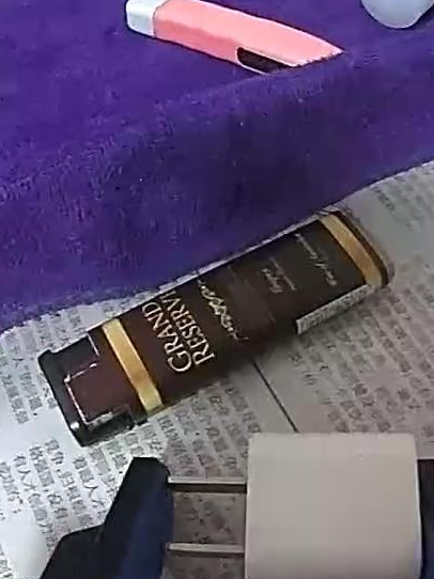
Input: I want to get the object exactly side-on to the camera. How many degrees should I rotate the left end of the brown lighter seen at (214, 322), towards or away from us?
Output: Turn it 13° away from us
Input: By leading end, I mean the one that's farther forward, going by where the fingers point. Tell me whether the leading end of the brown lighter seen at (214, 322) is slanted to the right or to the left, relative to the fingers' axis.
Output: To the right
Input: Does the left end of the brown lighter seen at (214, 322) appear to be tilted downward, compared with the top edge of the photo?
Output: Yes
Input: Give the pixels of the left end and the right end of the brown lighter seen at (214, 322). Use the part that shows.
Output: (60, 412) and (369, 233)
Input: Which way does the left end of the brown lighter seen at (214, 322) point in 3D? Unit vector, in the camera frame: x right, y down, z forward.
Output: (-0.85, 0.47, -0.24)
